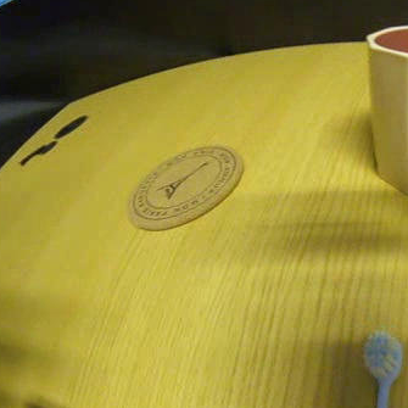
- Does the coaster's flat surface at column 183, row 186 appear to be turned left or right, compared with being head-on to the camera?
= left
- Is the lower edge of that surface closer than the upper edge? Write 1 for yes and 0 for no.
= 1
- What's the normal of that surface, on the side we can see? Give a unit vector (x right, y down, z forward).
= x=-0.40, y=-0.69, z=-0.60
